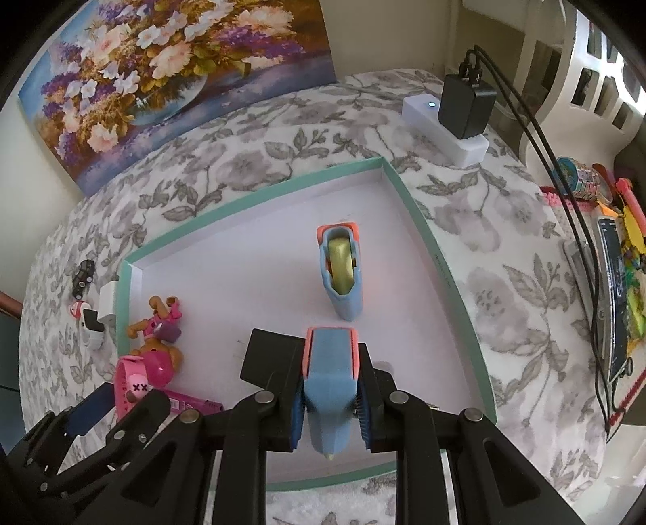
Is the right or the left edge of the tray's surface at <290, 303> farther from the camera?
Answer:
left
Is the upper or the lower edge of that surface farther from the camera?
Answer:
upper
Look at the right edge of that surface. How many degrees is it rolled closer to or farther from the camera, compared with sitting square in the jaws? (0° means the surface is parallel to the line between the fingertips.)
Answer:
closer by 8 degrees
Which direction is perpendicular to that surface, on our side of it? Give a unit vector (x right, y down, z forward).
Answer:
x=-0.15, y=-0.40, z=-0.90
